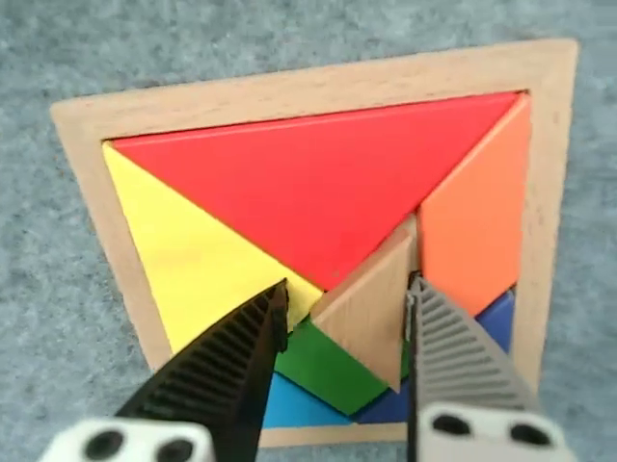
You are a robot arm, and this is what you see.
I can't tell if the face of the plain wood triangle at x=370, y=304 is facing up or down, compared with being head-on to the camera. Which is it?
Down.
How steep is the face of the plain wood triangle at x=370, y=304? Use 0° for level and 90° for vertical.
4°.
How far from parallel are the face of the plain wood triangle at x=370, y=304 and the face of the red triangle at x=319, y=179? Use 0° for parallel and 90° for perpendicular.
4°.
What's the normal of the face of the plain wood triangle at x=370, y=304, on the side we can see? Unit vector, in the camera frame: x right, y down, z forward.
x=-0.03, y=0.38, z=-0.93
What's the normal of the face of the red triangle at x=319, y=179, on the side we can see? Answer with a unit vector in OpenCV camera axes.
x=-0.04, y=0.45, z=-0.89
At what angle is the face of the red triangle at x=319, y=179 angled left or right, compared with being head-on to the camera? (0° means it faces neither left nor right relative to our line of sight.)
Left by 1°.
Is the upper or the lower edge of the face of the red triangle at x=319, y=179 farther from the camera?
The lower edge.
